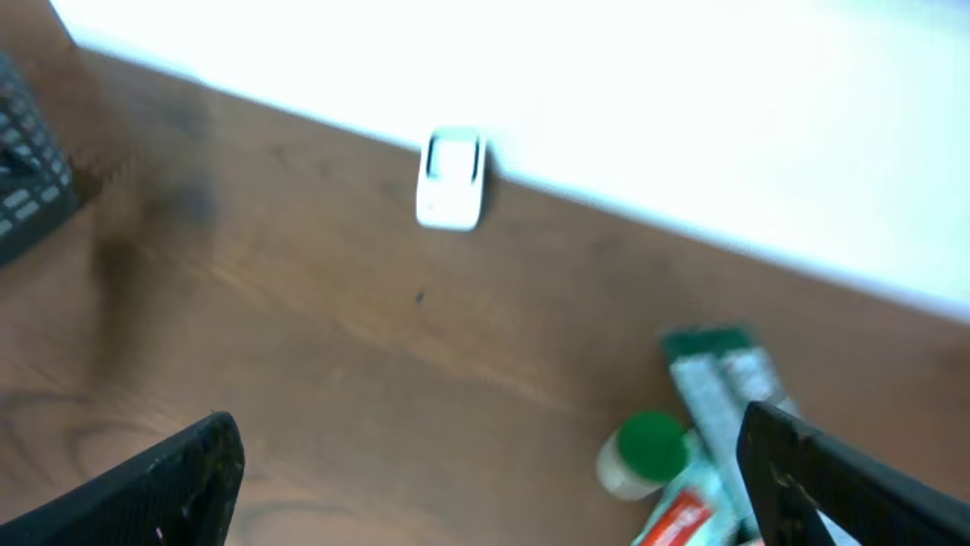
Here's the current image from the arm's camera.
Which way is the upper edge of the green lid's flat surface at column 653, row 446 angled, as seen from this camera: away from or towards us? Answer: away
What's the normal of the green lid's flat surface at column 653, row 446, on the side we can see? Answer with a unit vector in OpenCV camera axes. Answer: (0.05, -0.58, -0.81)
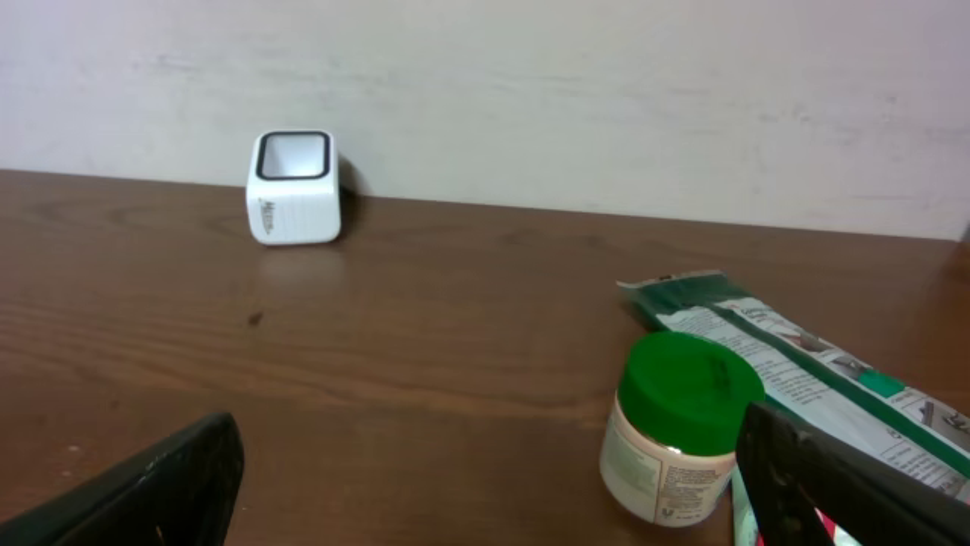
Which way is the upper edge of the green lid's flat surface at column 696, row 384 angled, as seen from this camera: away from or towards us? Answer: away
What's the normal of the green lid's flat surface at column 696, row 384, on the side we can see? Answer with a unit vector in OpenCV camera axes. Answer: (0.07, -0.85, -0.52)
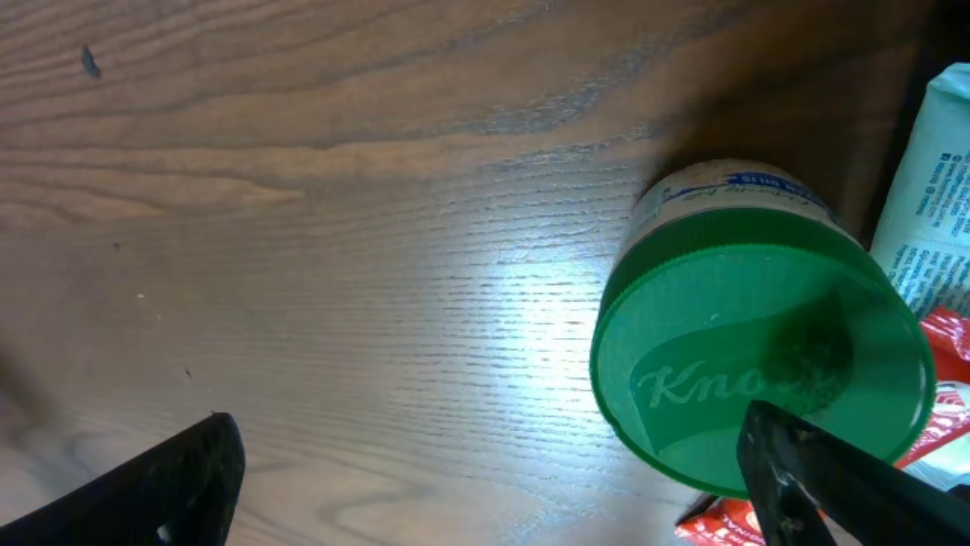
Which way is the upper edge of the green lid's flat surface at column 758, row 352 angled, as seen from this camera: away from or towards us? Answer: towards
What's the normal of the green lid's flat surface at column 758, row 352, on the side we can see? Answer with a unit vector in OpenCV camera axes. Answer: (-0.34, 0.37, -0.86)
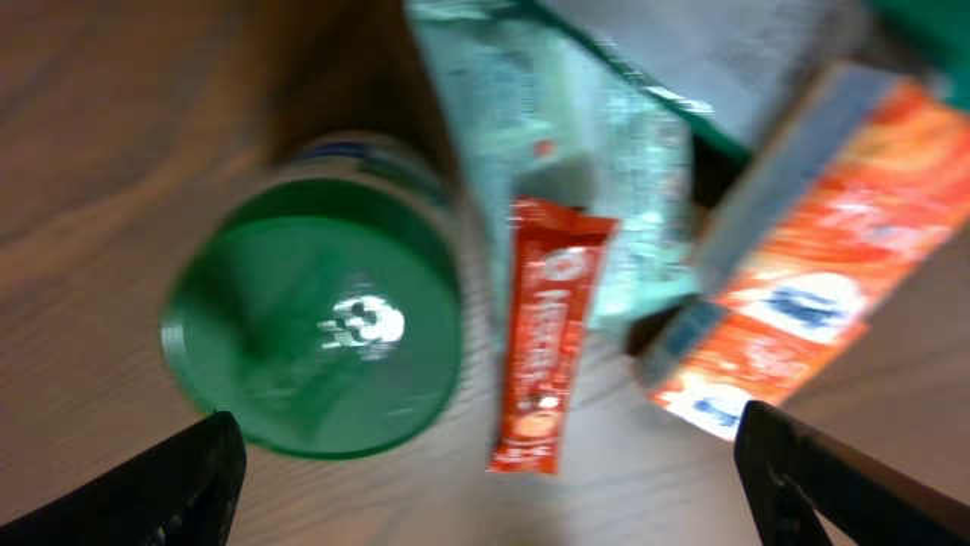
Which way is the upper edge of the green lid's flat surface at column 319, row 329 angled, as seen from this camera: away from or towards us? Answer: towards
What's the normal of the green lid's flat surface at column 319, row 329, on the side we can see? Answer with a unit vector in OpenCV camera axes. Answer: (0.09, 0.42, -0.90)
